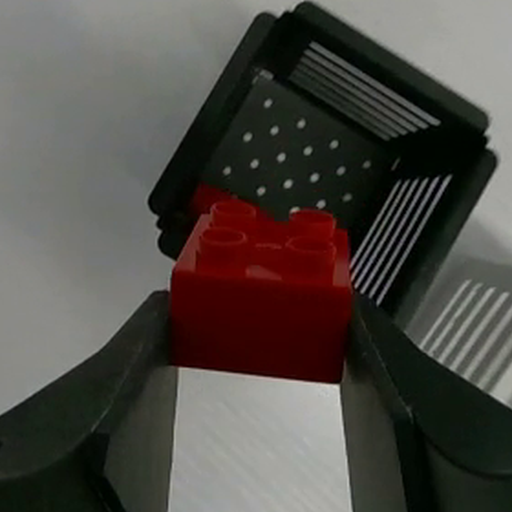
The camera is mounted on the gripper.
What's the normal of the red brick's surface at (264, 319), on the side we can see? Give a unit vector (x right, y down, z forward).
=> x=-0.10, y=0.42, z=-0.90
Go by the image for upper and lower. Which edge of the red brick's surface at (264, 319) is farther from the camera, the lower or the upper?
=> The lower edge
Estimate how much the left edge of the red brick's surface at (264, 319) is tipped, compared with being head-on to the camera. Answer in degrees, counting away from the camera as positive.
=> 6
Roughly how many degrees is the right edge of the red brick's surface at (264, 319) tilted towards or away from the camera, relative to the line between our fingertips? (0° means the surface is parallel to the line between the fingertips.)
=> Towards the camera by 5 degrees
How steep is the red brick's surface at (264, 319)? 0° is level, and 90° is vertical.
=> 22 degrees
